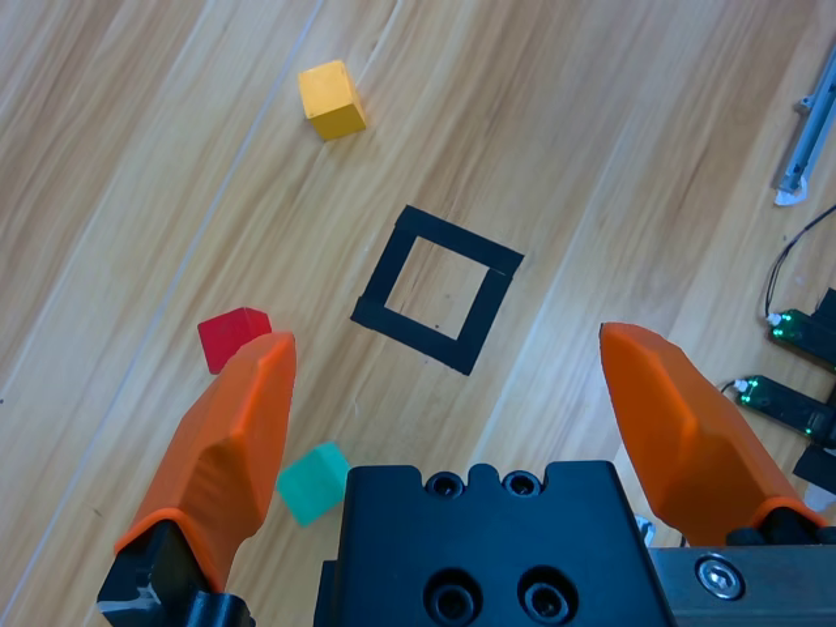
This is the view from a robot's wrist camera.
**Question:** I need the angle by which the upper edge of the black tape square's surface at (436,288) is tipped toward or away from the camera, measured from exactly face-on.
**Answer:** 11° away.

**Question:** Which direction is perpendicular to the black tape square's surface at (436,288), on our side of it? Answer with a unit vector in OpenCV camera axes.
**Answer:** x=-0.14, y=-0.14, z=-0.98

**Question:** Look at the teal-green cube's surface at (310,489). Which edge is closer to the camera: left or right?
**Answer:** Right.

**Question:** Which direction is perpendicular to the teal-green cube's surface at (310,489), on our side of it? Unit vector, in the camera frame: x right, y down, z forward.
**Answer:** x=-0.12, y=-0.17, z=-0.98

